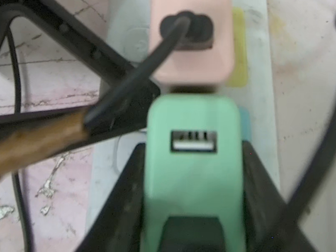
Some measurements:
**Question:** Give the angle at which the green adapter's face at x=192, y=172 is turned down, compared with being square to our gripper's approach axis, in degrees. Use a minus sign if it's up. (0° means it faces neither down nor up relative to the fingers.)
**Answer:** -44

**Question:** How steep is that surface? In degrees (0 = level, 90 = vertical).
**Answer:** 1°

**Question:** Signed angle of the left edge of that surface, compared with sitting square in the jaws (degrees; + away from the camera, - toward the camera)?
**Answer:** -1

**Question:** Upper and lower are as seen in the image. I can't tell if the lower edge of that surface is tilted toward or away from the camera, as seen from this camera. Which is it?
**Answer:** away from the camera

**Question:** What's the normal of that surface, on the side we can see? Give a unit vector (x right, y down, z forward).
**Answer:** x=-0.06, y=0.09, z=-0.99

